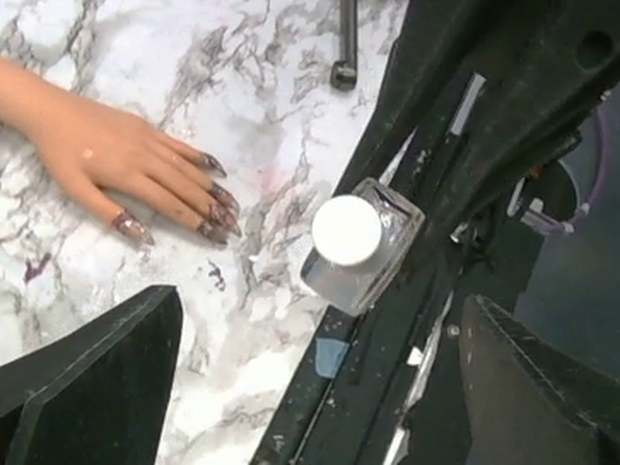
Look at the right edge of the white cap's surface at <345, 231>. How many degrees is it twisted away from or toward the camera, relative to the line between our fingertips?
toward the camera by 1 deg
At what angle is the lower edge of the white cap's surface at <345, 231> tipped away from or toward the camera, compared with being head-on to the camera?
toward the camera by 5 deg
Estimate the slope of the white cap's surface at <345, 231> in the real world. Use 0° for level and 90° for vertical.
26 deg
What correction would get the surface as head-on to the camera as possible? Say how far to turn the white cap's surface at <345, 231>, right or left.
turn it right by 1 deg
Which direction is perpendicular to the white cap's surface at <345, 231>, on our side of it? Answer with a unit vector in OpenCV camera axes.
[-0.07, -0.09, -0.99]
